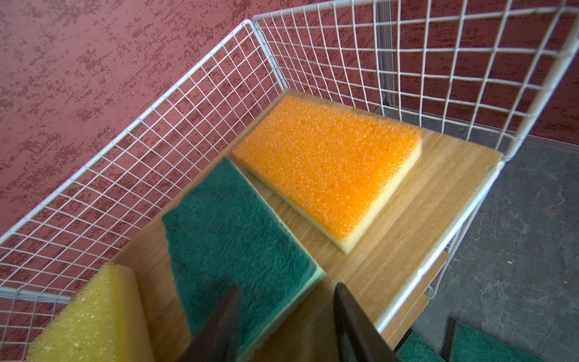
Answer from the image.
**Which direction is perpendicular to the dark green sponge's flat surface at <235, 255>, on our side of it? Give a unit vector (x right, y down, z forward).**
(-0.38, -0.56, -0.73)

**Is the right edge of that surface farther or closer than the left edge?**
Closer.

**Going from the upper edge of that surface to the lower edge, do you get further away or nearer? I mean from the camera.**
Nearer.

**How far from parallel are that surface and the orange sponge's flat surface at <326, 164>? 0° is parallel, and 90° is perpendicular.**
1 deg.

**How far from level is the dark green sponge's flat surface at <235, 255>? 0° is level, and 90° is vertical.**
1 deg.

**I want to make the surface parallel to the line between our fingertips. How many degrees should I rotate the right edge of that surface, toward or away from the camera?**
Turn it 24 deg away from the camera.

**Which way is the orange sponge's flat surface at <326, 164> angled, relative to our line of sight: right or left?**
Left.

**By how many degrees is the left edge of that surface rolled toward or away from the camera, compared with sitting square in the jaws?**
24 deg away.

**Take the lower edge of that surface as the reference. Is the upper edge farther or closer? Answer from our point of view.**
Farther.

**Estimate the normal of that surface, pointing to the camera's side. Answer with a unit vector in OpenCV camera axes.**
(-0.39, -0.55, -0.74)

